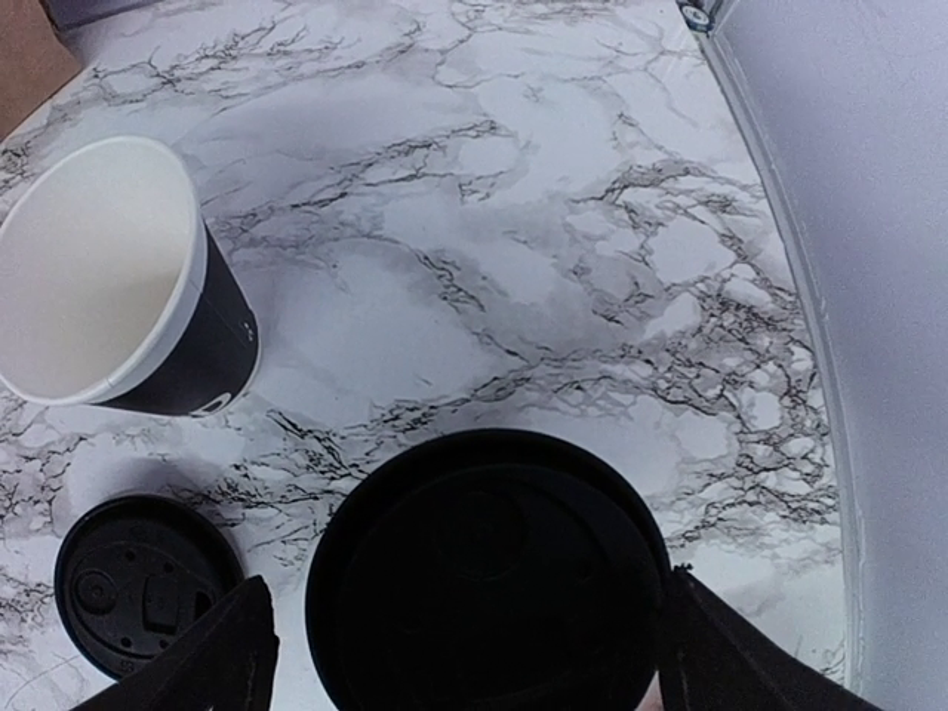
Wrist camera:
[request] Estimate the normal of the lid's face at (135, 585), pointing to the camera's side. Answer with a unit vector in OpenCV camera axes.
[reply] [0.37, -0.24, -0.90]
